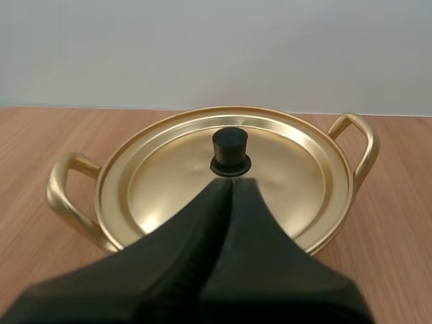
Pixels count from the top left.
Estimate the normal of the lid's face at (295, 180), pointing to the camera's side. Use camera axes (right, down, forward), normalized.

[-0.03, -0.81, -0.58]

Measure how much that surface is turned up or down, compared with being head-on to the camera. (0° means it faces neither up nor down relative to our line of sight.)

52° up

